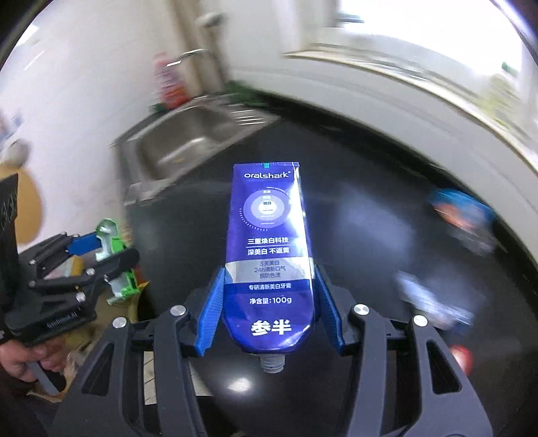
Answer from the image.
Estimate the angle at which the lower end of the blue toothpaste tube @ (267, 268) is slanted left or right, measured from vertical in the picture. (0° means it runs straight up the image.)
4° right.
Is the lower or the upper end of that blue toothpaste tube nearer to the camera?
The lower end.
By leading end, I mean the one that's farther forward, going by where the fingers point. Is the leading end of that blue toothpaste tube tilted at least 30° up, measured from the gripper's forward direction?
Yes.
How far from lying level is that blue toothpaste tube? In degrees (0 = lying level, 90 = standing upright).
0°.
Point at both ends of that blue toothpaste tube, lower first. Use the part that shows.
(274, 372) and (260, 163)
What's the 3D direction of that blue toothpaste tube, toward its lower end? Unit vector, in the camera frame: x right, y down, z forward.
(0.06, 0.81, -0.58)
